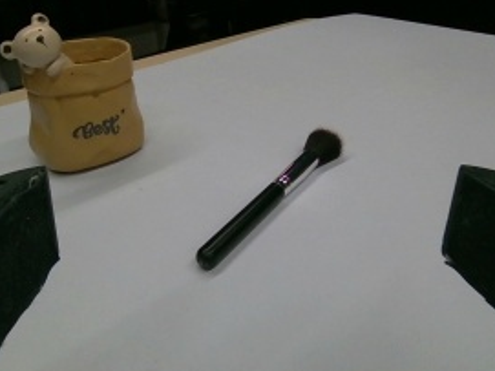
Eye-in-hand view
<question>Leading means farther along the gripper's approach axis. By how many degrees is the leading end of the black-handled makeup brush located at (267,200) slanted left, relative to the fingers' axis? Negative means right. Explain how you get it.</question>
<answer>Ends: right (336,134); left (199,265)
Axis, left to right (right, down, forward): x=0.56, y=-0.48, z=0.67
Fingers: x=-0.06, y=-0.32, z=0.95
Result: -39</answer>
